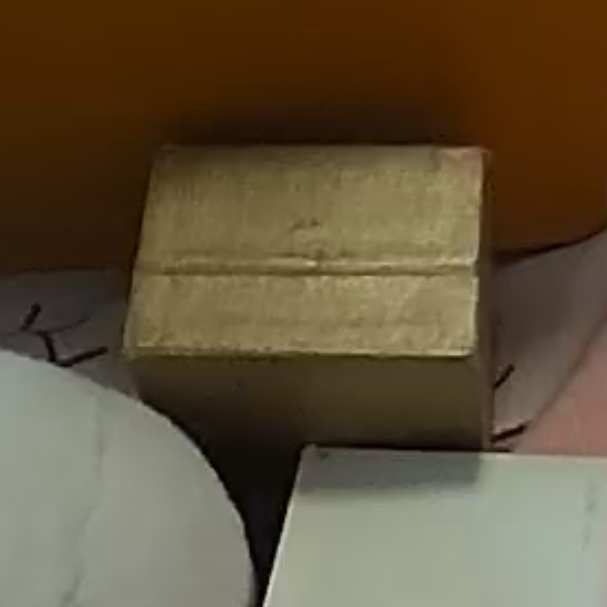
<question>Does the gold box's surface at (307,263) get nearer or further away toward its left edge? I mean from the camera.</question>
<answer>Further away</answer>
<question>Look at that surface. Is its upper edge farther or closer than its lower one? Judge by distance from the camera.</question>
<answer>Farther</answer>
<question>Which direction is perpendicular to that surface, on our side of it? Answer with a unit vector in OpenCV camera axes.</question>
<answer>[-0.12, -0.49, -0.86]</answer>
